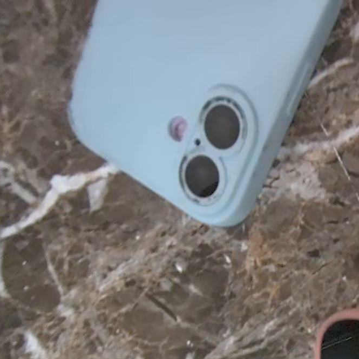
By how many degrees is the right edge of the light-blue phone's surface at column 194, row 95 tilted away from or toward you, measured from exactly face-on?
37 degrees toward me.

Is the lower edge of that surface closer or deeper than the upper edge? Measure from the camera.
Closer.

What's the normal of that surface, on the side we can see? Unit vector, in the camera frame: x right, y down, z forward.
(-0.62, -0.14, -0.77)

